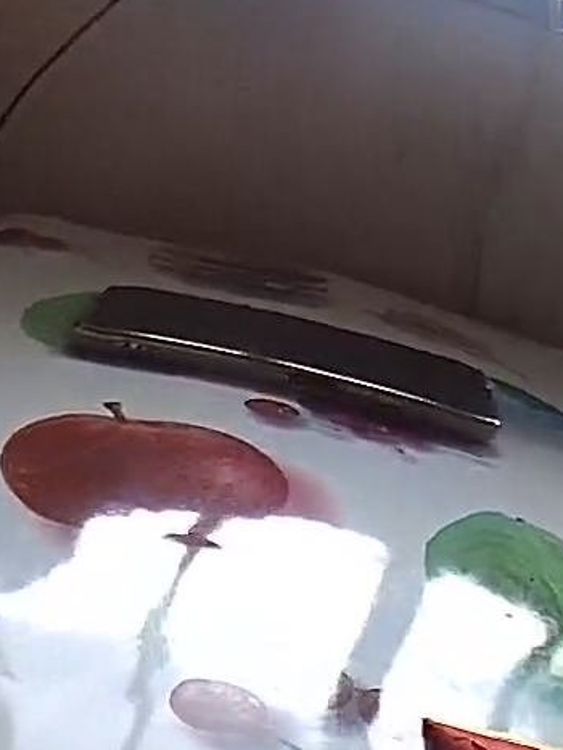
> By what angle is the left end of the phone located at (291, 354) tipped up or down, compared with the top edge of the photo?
14° up
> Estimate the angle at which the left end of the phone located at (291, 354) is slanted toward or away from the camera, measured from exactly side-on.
1° toward the camera
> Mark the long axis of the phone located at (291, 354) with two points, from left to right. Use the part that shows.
(75, 313) and (502, 416)
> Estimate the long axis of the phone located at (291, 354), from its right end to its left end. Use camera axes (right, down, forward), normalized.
(-0.97, -0.26, -0.01)
